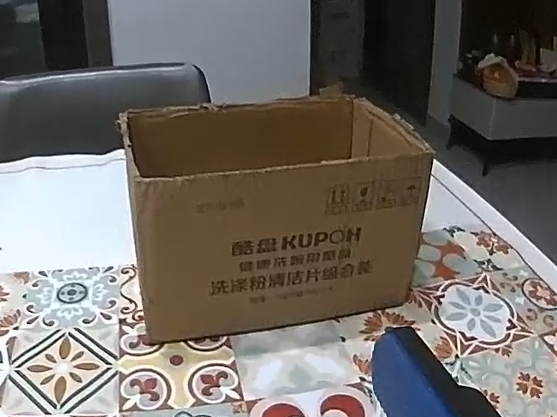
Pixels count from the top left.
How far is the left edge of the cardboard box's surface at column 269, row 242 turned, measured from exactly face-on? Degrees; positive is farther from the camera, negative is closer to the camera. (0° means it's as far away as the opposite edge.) -19
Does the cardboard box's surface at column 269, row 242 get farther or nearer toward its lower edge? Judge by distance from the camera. farther
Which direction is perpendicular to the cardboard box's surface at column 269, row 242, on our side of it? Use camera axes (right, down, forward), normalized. x=0.29, y=0.50, z=-0.82
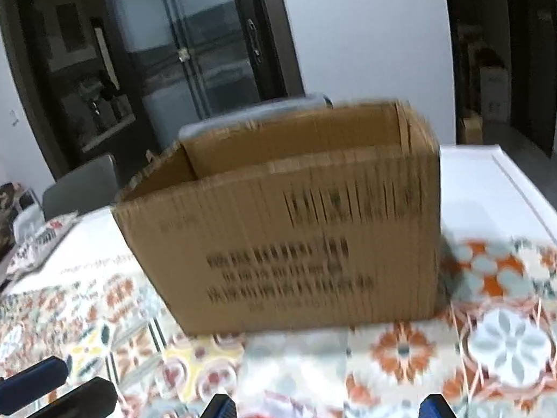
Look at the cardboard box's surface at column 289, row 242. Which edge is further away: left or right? left
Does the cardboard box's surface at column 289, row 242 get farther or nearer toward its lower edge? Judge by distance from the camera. farther
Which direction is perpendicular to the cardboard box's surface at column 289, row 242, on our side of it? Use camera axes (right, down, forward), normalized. x=-0.16, y=0.52, z=-0.84
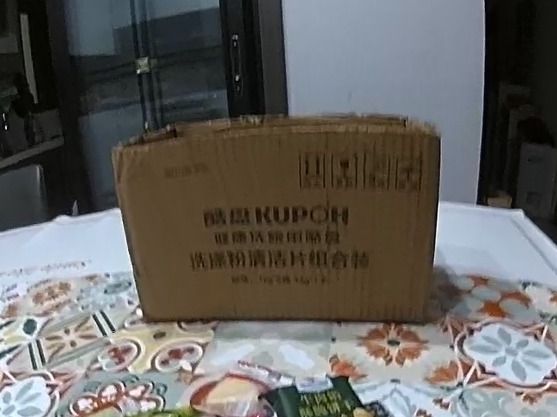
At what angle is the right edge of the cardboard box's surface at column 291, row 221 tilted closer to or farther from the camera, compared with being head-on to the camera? 7° closer
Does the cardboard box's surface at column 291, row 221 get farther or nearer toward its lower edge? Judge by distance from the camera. farther
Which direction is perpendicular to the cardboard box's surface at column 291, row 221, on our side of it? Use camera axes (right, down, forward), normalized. x=-0.14, y=0.29, z=-0.95
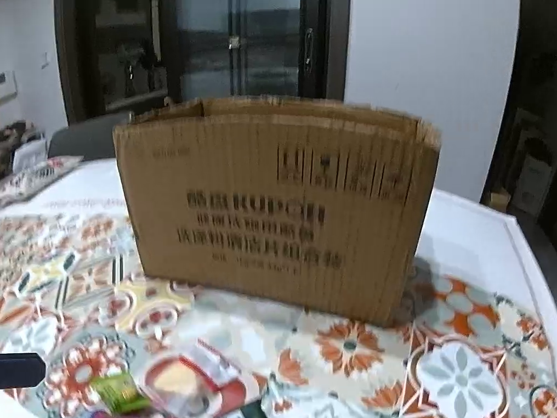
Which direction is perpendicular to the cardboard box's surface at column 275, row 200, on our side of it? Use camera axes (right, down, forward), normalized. x=-0.33, y=0.41, z=-0.85
